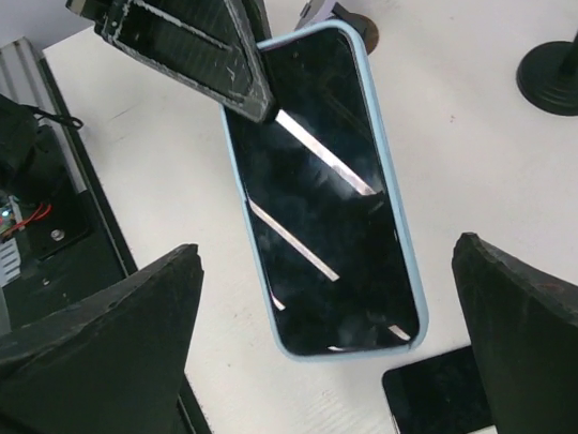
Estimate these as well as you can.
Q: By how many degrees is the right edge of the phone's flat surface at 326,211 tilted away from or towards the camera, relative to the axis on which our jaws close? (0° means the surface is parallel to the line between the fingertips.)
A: 18° towards
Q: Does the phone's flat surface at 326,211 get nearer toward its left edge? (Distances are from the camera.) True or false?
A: False
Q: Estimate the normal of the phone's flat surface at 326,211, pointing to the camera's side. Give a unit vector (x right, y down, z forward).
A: (-0.40, 0.09, -0.91)
